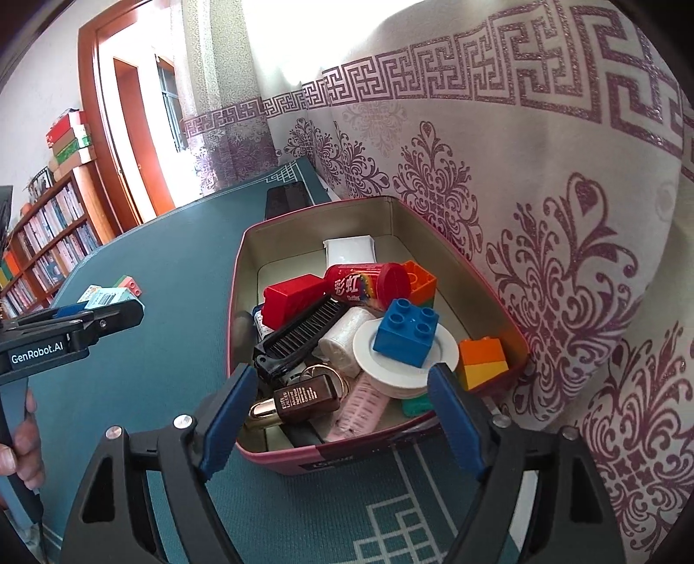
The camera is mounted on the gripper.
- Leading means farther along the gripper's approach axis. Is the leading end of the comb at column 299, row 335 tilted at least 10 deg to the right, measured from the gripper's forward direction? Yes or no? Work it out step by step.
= Ends: right column 341, row 297; left column 257, row 374
Axis, left to right (right, down, forward): (0.47, -0.40, 0.79)
Fingers: (-0.02, -0.20, 0.98)
Result: yes
